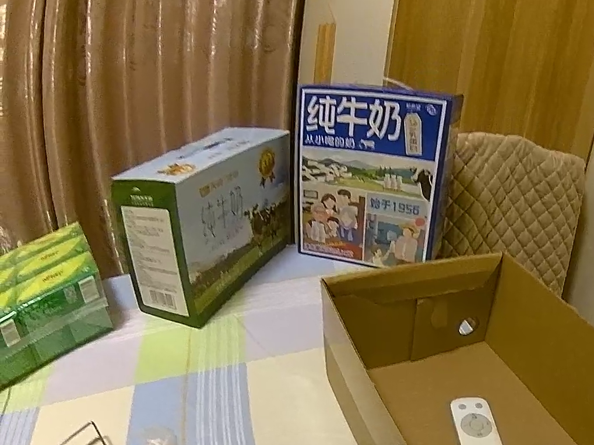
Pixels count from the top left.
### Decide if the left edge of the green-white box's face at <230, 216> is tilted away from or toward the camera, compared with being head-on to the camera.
Toward the camera.

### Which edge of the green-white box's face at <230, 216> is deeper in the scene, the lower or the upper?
The lower edge.

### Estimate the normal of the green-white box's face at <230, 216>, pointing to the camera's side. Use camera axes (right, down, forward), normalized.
(0.88, 0.15, -0.45)

